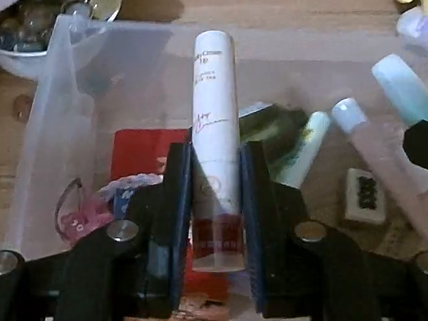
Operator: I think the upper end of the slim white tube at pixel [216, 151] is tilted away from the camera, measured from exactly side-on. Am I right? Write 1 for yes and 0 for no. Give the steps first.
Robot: Ends: upper [215, 31]; lower [217, 271]
Axis, lower to upper (right, down, forward): (-0.01, -0.93, 0.38)
Result: 1
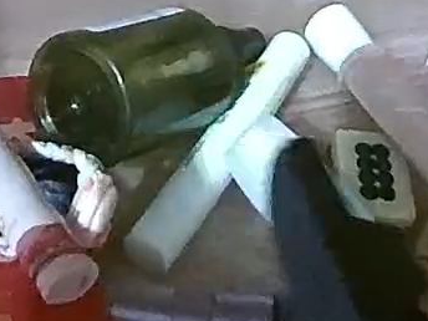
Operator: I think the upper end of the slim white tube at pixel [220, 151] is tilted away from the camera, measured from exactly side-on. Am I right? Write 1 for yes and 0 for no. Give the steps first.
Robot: Ends: upper [299, 34]; lower [137, 264]
Axis, lower to upper (right, down, forward): (0.47, -0.66, 0.58)
Result: 1
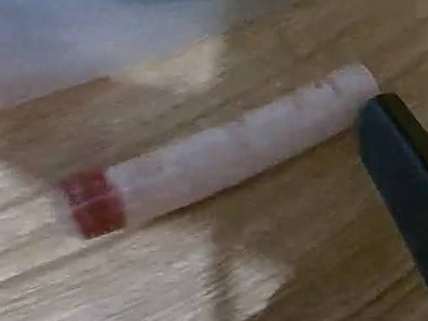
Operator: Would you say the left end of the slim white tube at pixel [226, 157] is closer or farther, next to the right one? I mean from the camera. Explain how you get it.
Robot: Ends: left [70, 219]; right [376, 82]
Axis, right to left (right, down, forward): (-0.90, 0.40, -0.15)
Result: closer
